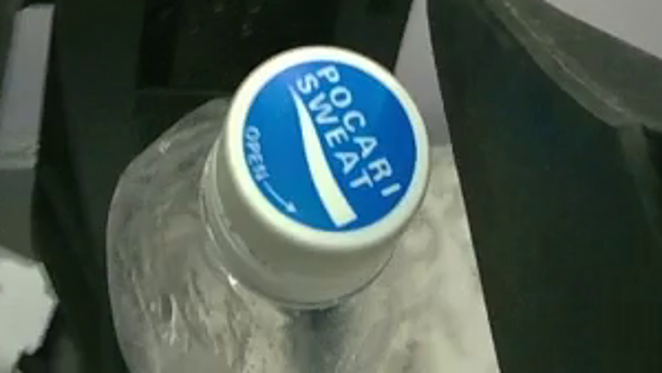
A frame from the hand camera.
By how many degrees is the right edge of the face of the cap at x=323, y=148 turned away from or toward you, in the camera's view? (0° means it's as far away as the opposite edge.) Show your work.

Normal (right, down, forward): [0.19, -0.24, -0.95]
Result: 11 degrees away

